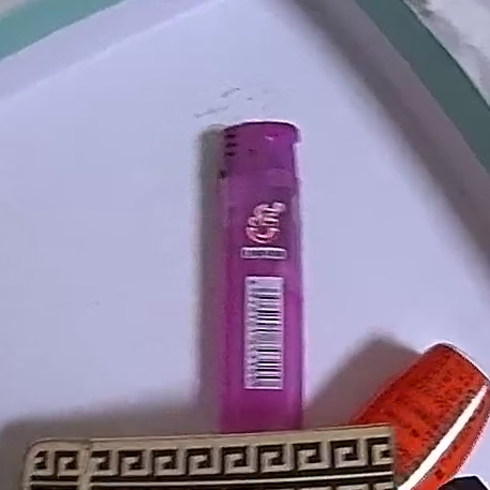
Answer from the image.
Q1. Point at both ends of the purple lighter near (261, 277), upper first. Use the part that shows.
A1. (255, 121) and (262, 433)

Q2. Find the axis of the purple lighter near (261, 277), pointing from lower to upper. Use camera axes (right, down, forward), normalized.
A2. x=-0.02, y=-0.95, z=0.32

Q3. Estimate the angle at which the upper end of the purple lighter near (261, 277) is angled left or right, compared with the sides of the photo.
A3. left by 1°

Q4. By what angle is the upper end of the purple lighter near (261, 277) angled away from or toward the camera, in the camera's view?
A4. away from the camera by 16°

